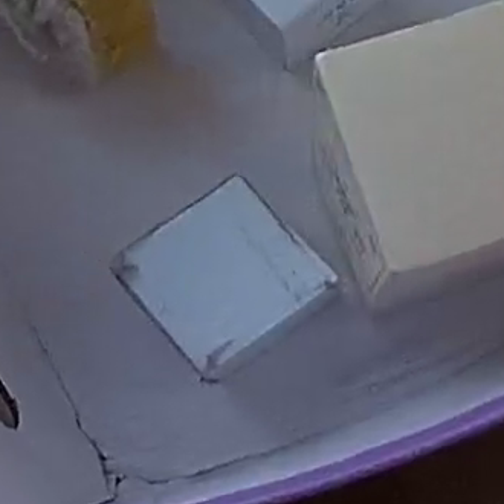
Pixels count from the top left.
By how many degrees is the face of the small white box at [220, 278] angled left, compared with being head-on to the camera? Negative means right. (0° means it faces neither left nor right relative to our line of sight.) 7
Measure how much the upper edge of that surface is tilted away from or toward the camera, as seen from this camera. 7° away
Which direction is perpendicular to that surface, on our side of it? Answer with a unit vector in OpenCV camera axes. x=-0.09, y=-0.15, z=-0.98
